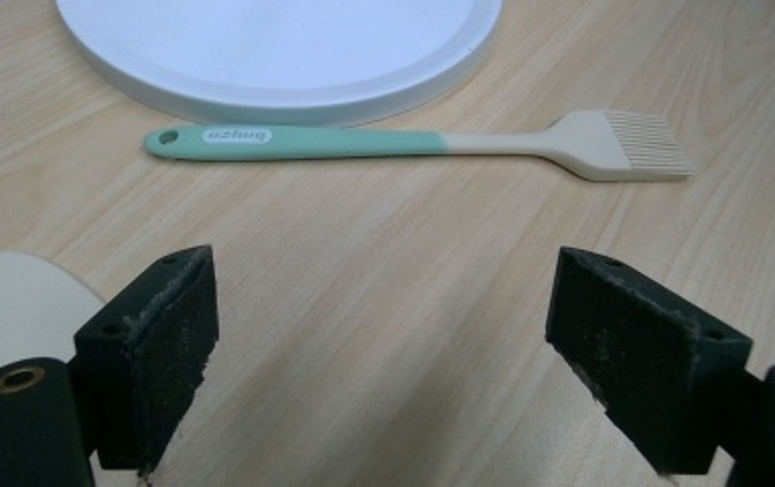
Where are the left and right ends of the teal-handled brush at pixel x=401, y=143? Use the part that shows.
x=144, y=144 and x=695, y=145
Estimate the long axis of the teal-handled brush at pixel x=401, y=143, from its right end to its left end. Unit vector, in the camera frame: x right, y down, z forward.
(-0.99, 0.02, -0.17)
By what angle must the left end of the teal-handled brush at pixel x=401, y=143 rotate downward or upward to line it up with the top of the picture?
0 deg.
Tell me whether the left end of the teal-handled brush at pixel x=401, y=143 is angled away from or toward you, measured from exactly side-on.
Toward.
